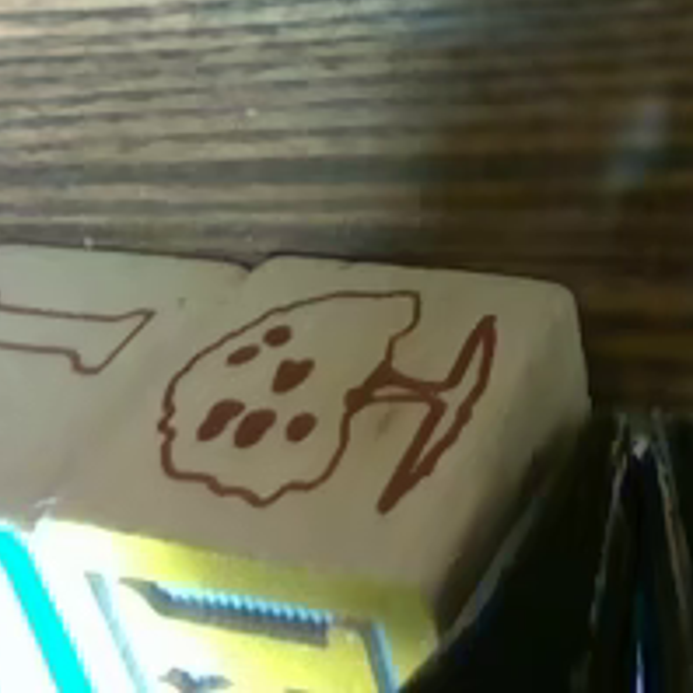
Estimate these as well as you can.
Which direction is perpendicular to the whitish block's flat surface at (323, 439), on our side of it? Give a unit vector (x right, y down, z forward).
x=-0.22, y=-0.75, z=-0.62
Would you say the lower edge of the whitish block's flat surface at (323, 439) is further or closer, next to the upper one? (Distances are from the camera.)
closer
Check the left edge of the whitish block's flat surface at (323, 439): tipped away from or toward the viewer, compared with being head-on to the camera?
away
